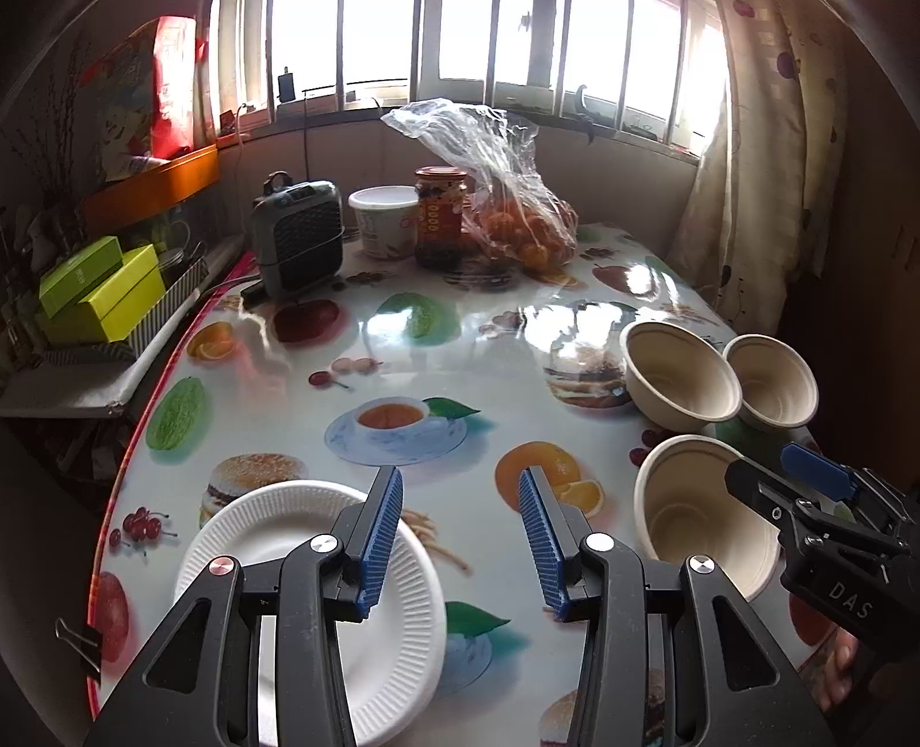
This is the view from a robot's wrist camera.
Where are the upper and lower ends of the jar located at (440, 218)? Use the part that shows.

(443, 166) and (438, 269)

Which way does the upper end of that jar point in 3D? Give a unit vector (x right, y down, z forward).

x=0.07, y=-0.73, z=-0.68

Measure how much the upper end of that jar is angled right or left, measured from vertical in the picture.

Right by 3°

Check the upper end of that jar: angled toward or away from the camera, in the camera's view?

Toward the camera

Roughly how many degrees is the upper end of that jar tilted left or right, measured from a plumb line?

Right by 1°

